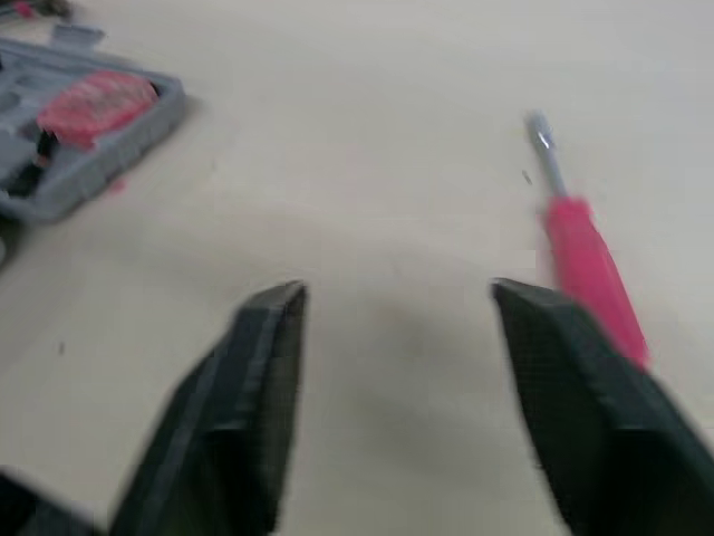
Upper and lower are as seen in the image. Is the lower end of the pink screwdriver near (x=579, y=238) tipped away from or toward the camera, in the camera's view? toward
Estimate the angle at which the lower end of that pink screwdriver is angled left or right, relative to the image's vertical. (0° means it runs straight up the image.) right by 24 degrees
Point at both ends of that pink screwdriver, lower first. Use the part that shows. (x=637, y=369) and (x=523, y=117)
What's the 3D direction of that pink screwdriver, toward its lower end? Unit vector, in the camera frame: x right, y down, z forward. (-0.11, 0.65, -0.75)
